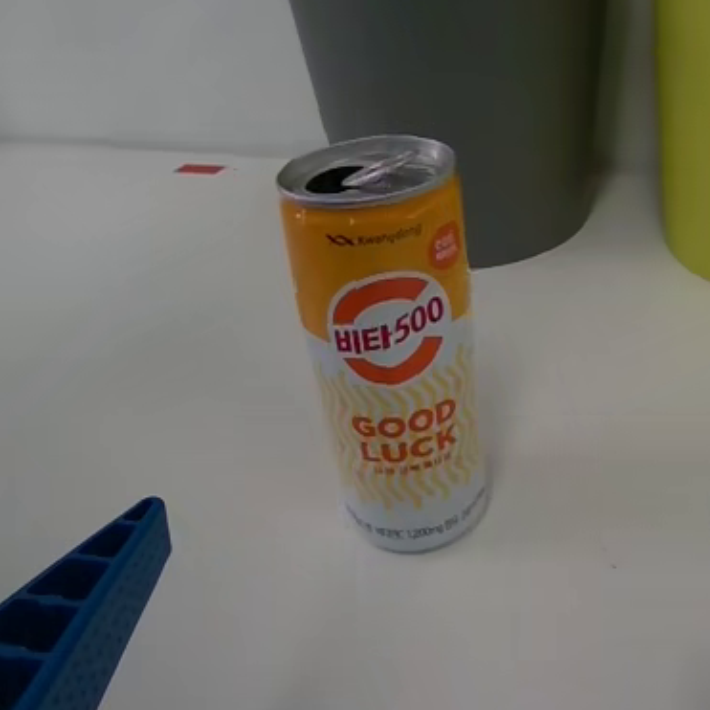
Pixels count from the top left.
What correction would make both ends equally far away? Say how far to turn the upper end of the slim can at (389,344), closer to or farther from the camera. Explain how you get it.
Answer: Ends: upper (364,140); lower (415,553)
Axis, lower to upper (right, down, forward): [-0.13, -0.84, -0.53]
Result: Turn it 34° farther from the camera
